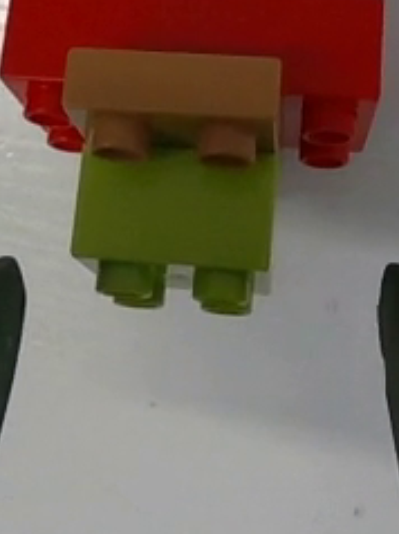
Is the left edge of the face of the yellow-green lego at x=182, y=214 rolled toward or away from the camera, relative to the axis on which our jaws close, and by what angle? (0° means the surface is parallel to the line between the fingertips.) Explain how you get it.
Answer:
Normal (right, down, forward): [-0.09, 0.09, -0.99]
Line between the fingertips: [1.00, 0.00, -0.04]
Result: Away by 3°.
